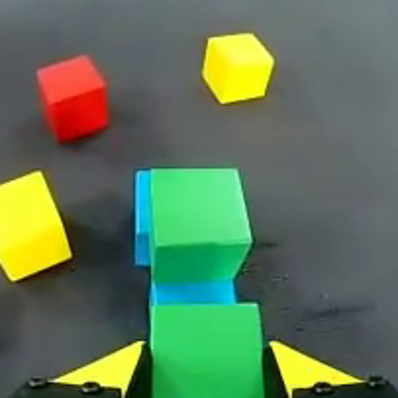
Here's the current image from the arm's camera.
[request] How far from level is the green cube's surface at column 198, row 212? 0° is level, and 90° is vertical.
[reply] 1 deg.
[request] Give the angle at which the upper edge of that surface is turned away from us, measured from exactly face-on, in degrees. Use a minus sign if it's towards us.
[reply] 32
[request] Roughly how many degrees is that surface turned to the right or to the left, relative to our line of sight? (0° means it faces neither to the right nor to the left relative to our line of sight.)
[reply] Right by 9 deg.
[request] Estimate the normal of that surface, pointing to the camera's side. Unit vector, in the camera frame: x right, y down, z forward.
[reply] x=0.13, y=-0.56, z=-0.82
